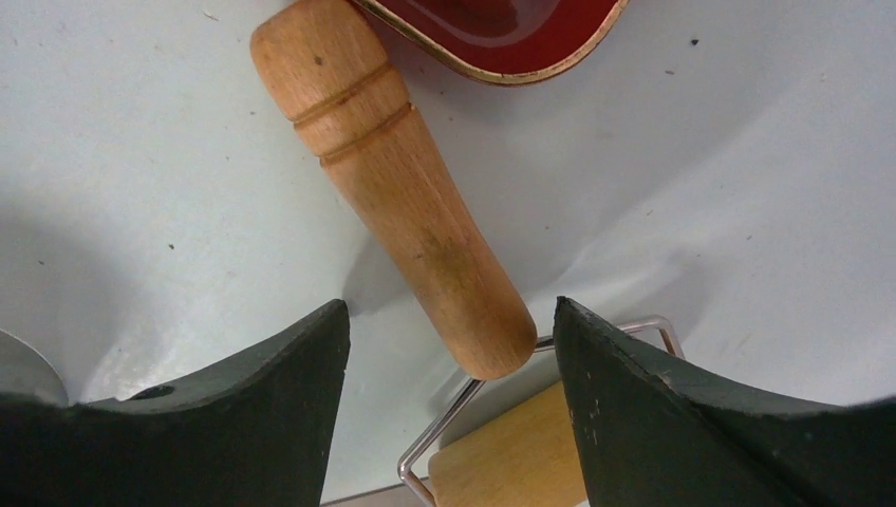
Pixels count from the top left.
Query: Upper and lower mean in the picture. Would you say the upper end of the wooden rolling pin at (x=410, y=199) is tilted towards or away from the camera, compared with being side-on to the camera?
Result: Towards
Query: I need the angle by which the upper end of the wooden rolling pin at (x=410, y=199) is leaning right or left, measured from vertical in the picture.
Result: Left by 32 degrees
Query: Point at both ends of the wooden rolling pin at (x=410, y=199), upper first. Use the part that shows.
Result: (x=289, y=6) and (x=517, y=368)
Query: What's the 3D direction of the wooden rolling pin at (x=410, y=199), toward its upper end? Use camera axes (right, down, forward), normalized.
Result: (-0.48, -0.77, -0.43)
